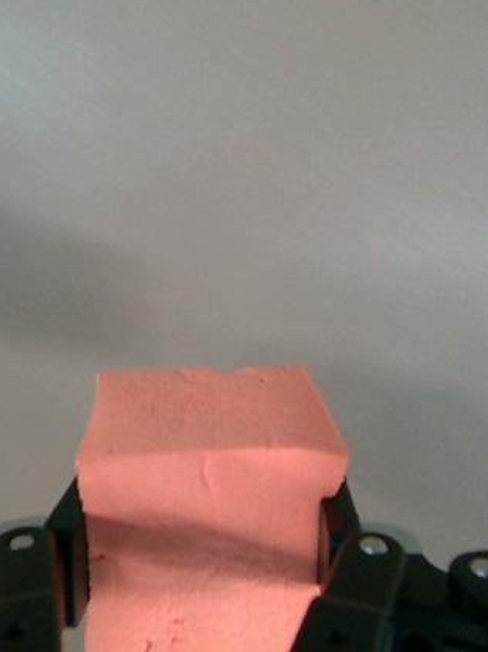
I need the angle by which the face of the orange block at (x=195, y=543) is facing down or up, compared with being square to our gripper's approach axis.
6° down
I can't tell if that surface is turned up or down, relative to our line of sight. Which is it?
down
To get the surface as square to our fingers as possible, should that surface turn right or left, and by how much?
turn it 6° left
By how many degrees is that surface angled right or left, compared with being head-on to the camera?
2° right
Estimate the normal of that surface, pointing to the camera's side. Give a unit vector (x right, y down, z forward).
x=0.09, y=0.25, z=-0.96
